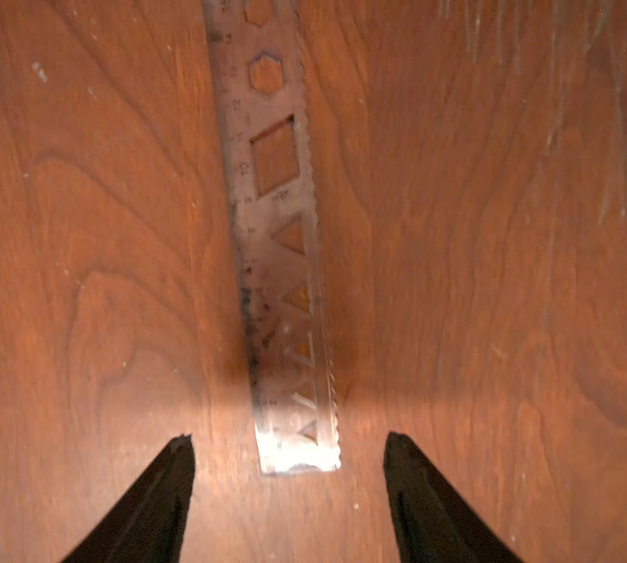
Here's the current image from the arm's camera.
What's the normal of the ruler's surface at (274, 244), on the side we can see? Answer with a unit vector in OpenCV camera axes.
[0.09, 0.11, -0.99]
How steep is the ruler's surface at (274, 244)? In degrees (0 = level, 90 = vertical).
0°.
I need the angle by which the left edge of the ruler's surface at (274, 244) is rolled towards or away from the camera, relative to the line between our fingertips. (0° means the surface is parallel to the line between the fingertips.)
2° towards.
